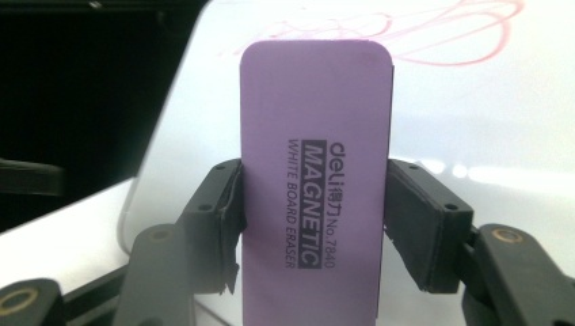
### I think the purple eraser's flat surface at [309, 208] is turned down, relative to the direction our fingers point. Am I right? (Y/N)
N

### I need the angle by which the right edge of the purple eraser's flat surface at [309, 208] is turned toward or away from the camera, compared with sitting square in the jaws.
4 degrees toward.

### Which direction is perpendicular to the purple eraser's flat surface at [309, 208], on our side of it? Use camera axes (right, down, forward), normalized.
(-0.05, 0.03, -1.00)

